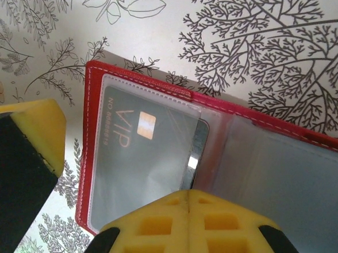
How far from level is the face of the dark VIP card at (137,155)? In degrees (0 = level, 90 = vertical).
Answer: 1 deg.
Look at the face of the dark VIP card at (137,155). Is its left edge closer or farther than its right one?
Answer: Farther.
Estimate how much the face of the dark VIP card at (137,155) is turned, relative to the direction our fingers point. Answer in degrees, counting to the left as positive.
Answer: 28
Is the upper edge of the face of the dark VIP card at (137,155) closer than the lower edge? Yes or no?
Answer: Yes.
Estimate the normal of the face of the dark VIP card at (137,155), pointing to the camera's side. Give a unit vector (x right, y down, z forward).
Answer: [-0.52, 0.23, -0.82]
